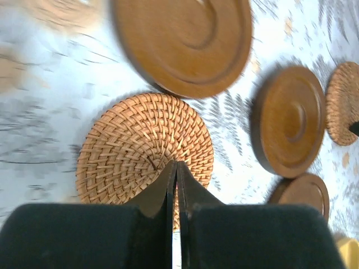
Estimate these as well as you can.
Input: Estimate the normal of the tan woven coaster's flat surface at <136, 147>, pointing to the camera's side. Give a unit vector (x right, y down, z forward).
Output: (0.46, 0.06, -0.89)
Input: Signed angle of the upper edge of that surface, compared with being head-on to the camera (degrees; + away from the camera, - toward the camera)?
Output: -7
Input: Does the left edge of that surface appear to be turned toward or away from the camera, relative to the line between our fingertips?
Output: Toward the camera
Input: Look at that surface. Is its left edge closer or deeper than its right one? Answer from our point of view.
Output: Closer
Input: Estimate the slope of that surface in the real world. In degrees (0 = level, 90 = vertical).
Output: 3 degrees
